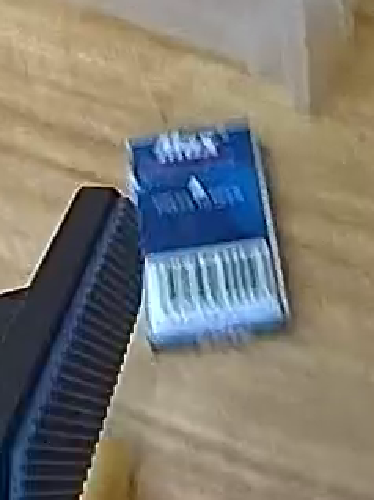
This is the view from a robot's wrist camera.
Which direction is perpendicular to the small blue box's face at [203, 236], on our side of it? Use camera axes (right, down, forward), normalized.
x=-0.16, y=-0.48, z=-0.86

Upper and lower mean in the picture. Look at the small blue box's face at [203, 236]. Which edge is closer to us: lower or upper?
Lower

